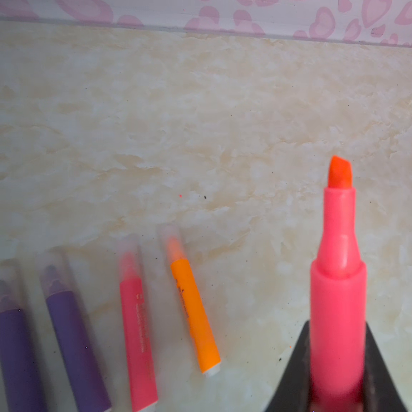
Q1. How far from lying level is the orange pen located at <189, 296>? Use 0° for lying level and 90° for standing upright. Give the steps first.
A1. Ends: upper <166, 223>; lower <214, 373>
Axis, lower to upper (right, down, forward): [-0.30, -0.80, 0.52]
Up: [-0.13, -0.46, -0.88]
Result: 3°

